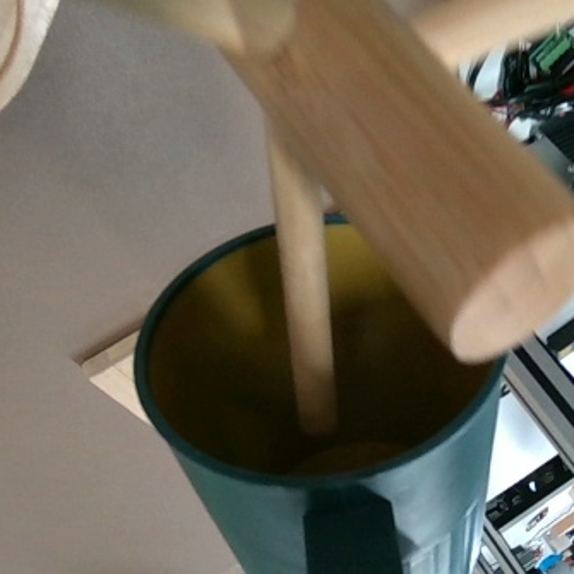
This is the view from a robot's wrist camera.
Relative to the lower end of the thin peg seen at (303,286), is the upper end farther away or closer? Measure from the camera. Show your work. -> Ends: upper (286,126); lower (320,435)
Axis, lower to upper (right, down, forward): [-0.09, -0.70, -0.71]
Result: Closer.
